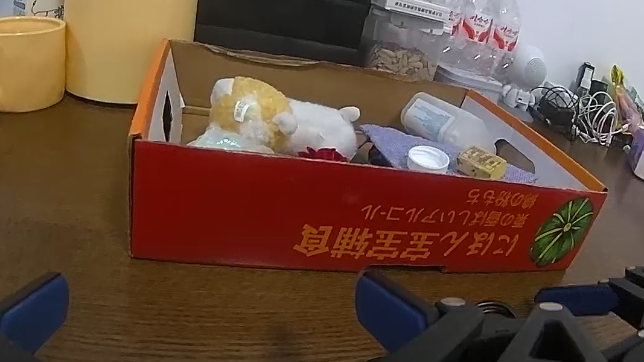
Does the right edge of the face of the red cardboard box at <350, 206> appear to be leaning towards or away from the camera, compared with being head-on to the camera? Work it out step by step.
Normal (right, down, forward): [0.23, 0.53, -0.82]
Result: away from the camera
